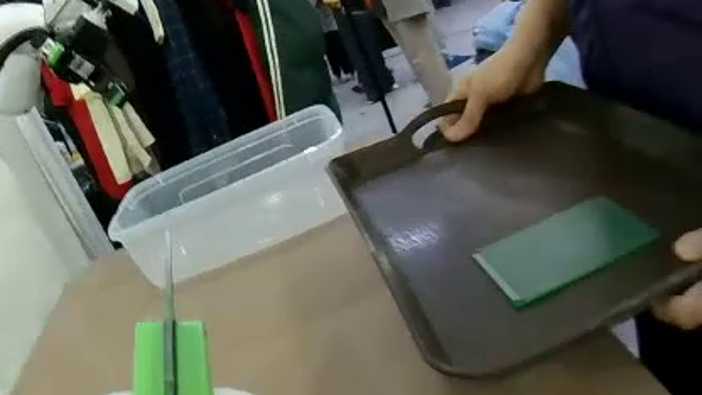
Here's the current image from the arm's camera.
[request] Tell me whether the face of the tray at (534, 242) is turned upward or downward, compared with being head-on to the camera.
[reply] up
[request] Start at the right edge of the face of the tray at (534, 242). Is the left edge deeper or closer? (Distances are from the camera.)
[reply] deeper
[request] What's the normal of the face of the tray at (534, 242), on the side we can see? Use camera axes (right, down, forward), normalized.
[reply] [-0.37, -0.86, -0.36]
